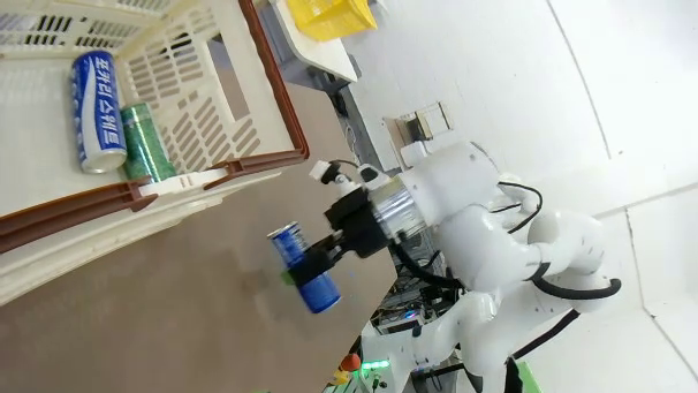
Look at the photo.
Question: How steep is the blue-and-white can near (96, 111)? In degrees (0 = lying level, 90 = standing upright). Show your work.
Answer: Ends: upper (93, 51); lower (102, 172)
Axis, lower to upper (right, down, forward): (-0.25, -0.96, 0.13)
Up: (0.88, -0.34, -0.33)
Result: 4°

